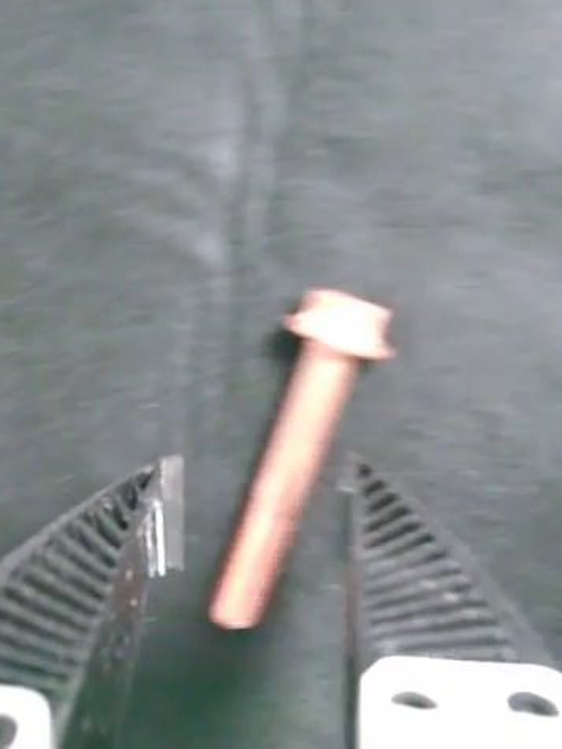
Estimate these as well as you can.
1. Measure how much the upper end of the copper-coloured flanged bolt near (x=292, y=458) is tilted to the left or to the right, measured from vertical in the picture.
19 degrees right.
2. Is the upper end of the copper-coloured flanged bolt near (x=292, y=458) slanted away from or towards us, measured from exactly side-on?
Towards.
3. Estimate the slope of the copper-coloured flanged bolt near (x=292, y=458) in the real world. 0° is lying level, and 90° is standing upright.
0 degrees.
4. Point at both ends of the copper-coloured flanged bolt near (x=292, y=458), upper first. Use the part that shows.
(x=350, y=294) and (x=231, y=631)
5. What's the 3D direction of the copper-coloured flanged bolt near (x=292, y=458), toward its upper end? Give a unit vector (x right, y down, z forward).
(0.32, -0.93, -0.16)
